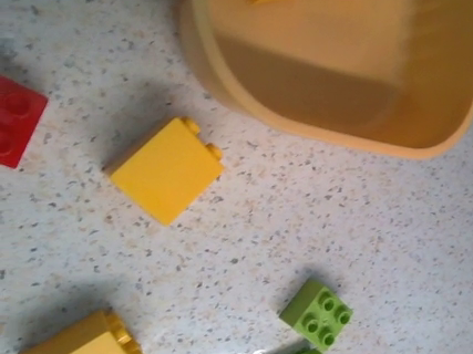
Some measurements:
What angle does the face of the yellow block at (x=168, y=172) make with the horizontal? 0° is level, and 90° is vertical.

0 degrees

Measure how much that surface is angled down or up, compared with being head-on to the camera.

3 degrees down

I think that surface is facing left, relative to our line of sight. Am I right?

No

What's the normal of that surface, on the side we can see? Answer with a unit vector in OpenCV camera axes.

x=0.34, y=0.07, z=-0.94

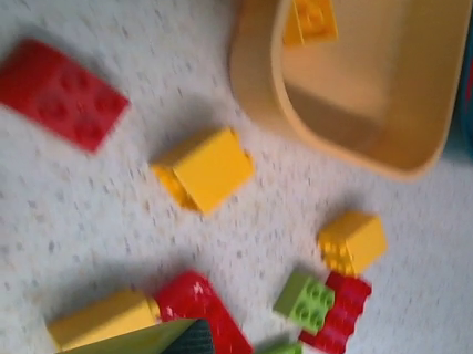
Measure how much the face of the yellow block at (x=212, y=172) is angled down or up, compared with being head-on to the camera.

5 degrees down

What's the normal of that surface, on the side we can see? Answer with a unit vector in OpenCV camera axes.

x=0.50, y=0.08, z=-0.86

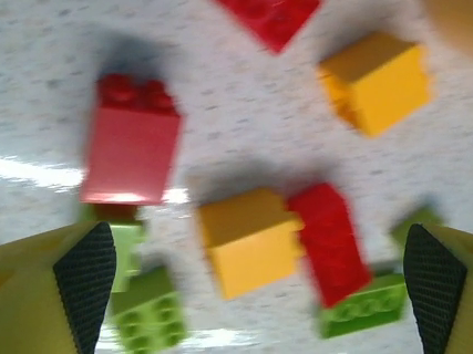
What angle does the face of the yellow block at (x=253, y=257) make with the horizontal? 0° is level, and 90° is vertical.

1 degree

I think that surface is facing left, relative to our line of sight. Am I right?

No

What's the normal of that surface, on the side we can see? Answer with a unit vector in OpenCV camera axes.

x=0.32, y=0.47, z=-0.82

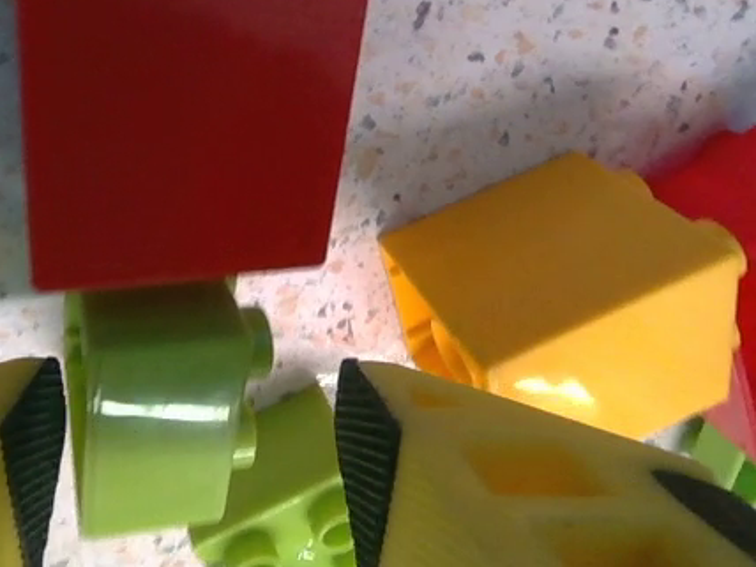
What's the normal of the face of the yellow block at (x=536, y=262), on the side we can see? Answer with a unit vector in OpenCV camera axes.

x=-0.18, y=-0.67, z=-0.71

